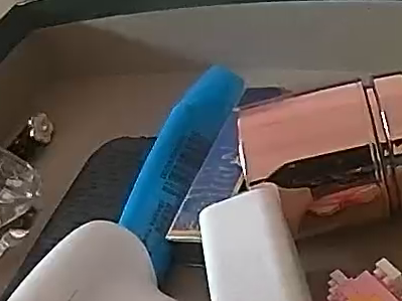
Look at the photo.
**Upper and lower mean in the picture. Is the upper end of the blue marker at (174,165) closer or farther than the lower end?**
Farther

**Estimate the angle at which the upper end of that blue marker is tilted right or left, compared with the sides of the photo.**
Right by 26 deg

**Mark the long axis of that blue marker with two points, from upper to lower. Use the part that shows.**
(225,67) and (130,266)

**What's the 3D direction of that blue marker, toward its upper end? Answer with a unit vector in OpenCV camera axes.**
(0.33, -0.72, 0.61)

